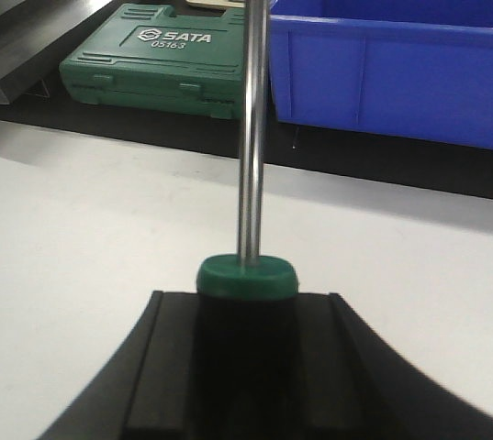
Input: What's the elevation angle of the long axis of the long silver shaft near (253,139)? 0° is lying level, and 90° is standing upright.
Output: 46°
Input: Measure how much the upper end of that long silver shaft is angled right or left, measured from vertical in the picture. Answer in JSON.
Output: {"direction": "right", "degrees": 2}
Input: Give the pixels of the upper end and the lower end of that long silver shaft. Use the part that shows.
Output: (258,0) and (248,265)
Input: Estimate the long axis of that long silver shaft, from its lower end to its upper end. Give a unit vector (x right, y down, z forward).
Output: [0.03, -1.00, -0.07]
